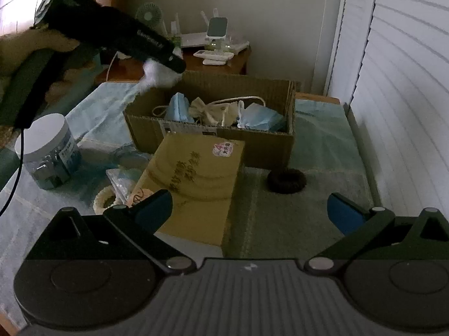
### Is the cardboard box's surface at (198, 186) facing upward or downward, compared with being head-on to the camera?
upward

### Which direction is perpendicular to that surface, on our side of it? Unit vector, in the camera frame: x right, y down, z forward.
[0.00, -0.69, -0.72]

